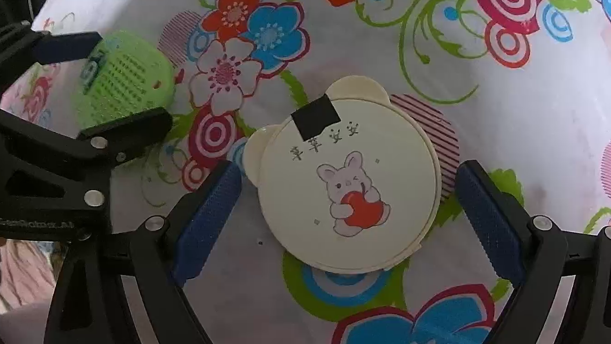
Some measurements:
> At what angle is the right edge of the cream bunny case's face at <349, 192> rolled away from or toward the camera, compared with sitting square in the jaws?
toward the camera by 2 degrees
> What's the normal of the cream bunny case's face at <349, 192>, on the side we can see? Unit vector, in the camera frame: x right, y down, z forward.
(-0.17, -0.09, -0.98)
